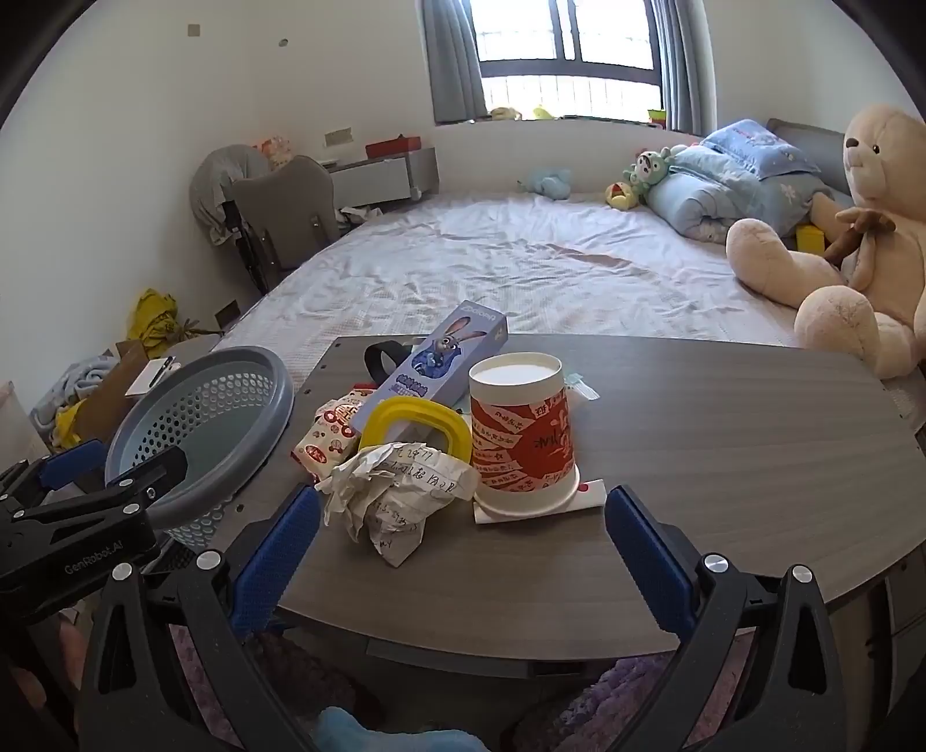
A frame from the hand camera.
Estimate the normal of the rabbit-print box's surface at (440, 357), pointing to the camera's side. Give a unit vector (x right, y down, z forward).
x=-0.16, y=-0.59, z=-0.79
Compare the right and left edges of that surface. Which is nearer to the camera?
the right edge
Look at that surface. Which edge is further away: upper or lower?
the upper edge
